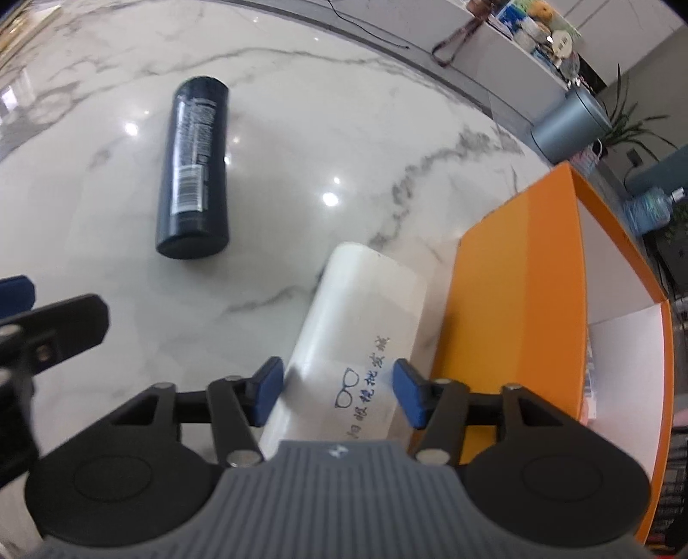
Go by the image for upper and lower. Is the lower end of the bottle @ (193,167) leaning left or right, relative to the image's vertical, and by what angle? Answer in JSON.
{"direction": "left", "degrees": 4}

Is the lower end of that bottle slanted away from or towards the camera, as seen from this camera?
Towards

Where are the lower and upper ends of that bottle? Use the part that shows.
(192,258) and (204,76)

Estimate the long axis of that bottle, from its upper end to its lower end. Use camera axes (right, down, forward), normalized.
[0.18, 0.95, -0.27]

